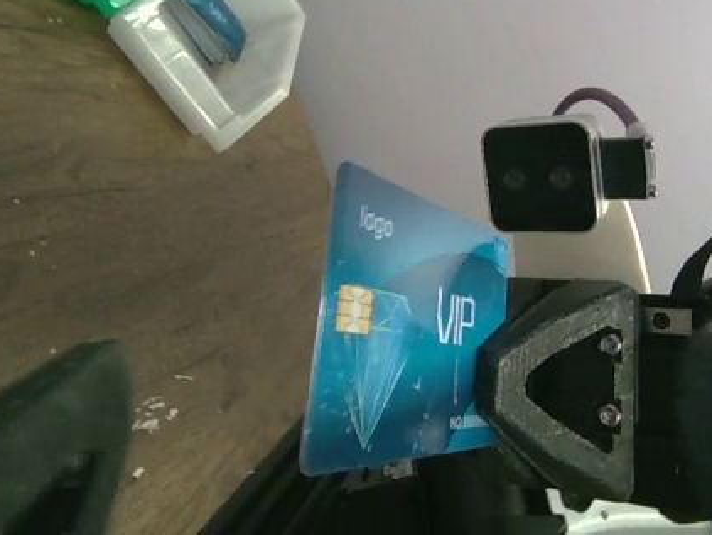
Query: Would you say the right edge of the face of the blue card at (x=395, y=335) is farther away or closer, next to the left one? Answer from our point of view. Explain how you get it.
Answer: Normal (right, down, forward): [0.83, 0.04, -0.56]
Result: Farther away
